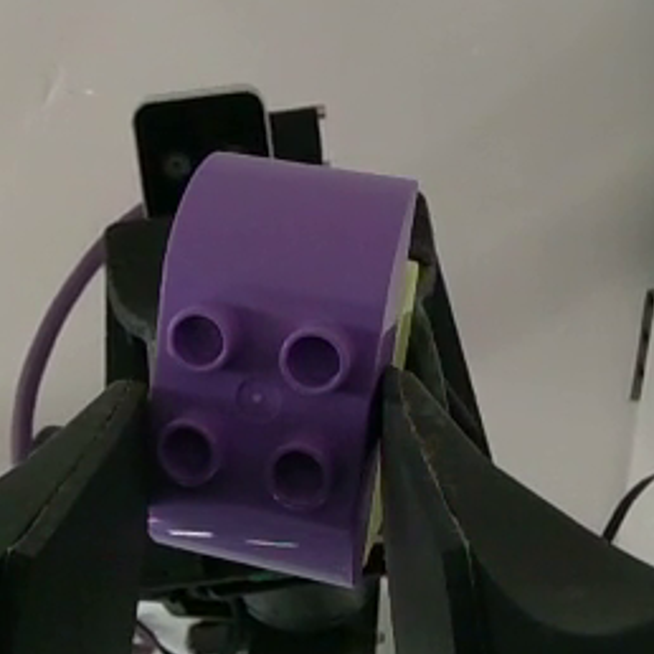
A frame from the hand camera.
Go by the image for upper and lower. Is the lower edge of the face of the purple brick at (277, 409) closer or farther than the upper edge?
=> Farther
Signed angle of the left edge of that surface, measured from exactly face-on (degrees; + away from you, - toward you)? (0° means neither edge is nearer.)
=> 10
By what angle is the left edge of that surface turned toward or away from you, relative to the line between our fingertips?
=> Away from me by 8 degrees
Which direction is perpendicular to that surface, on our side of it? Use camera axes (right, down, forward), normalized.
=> x=-0.12, y=0.14, z=-0.98
